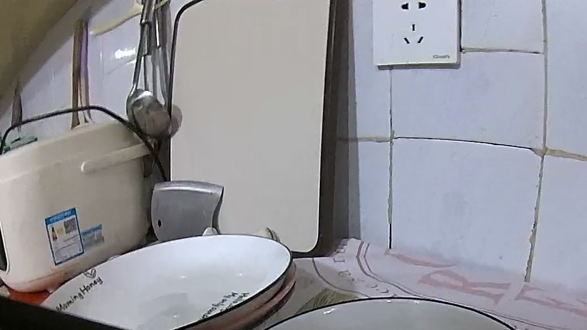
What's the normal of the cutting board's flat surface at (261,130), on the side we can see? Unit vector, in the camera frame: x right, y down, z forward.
[-0.65, -0.02, -0.76]
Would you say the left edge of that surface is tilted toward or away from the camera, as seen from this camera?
away from the camera
